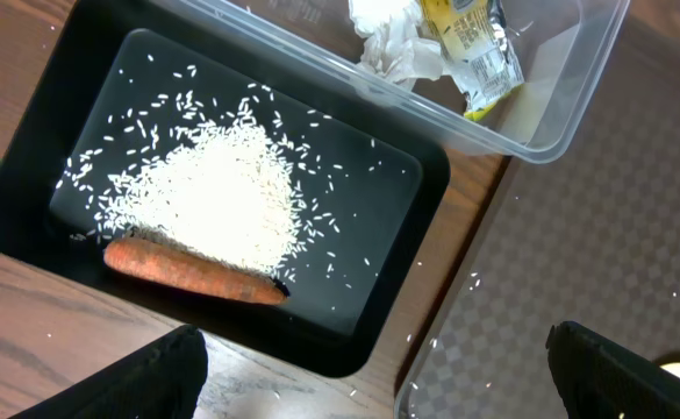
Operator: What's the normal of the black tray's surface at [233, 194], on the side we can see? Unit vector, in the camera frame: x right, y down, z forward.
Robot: [0.05, 0.03, -1.00]
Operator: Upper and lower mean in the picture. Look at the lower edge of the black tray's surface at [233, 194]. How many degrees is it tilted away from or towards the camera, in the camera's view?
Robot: 0 deg
